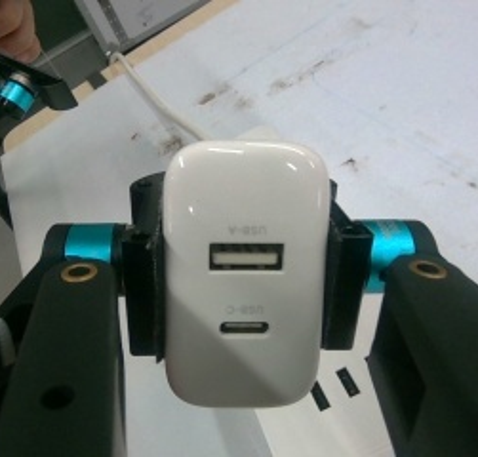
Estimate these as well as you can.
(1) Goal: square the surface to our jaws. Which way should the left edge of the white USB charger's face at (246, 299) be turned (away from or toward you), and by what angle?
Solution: Turn it 1 degree toward me.
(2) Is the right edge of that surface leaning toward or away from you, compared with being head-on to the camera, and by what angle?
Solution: 7 degrees away.
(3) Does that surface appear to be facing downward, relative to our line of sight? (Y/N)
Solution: Y
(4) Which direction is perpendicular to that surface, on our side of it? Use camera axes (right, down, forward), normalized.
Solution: (0.10, 0.18, -0.98)
